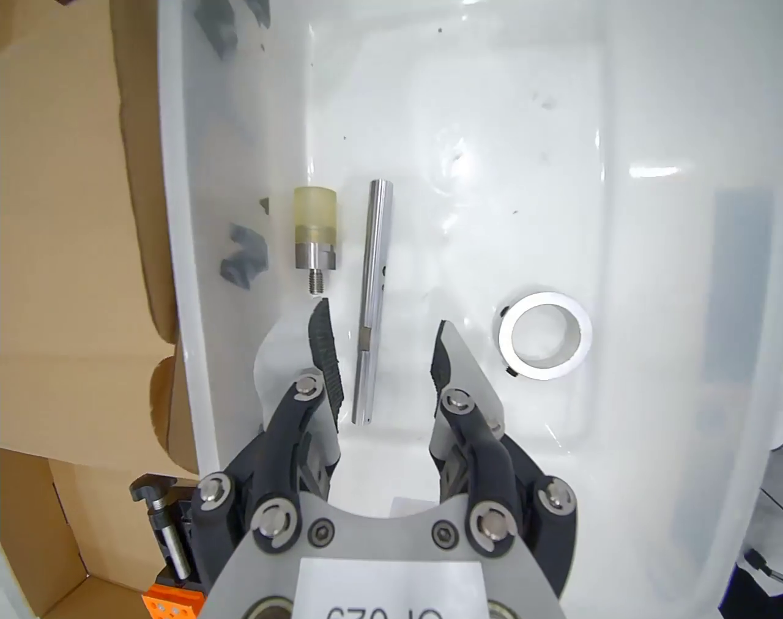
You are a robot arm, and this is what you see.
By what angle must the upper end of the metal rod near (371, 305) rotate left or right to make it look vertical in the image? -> Turn it 5 degrees left.
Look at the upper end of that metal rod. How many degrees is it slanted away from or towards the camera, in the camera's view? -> 6 degrees towards.
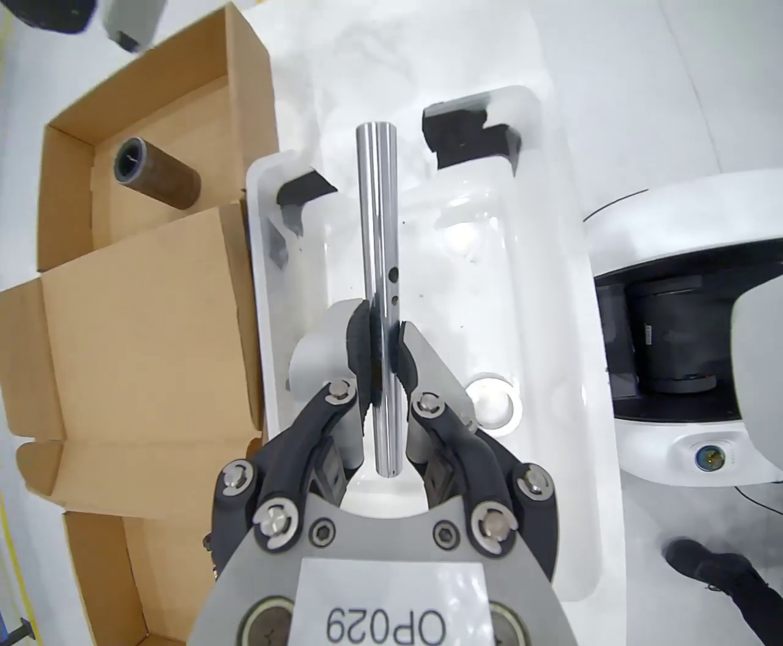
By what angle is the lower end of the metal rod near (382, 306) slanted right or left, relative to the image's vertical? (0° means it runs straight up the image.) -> 2 degrees right.
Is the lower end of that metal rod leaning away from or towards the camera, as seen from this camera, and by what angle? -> 16 degrees away.
